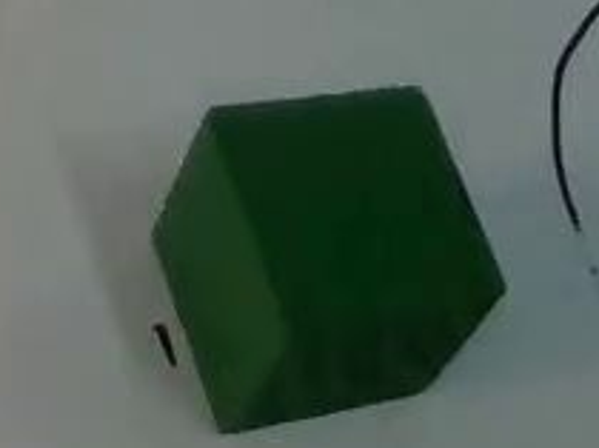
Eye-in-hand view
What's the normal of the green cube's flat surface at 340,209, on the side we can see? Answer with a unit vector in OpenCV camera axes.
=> (0.27, -0.46, -0.85)
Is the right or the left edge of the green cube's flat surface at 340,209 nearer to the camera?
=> left
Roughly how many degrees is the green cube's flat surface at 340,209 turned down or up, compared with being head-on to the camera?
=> 29° up
